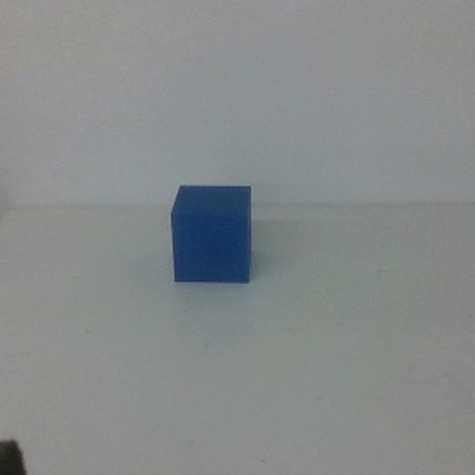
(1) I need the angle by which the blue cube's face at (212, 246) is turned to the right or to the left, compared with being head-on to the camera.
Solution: 7 degrees left
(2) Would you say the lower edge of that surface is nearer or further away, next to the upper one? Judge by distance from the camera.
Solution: further away
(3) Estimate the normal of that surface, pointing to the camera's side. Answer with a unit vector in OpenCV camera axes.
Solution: (-0.08, 0.52, -0.85)
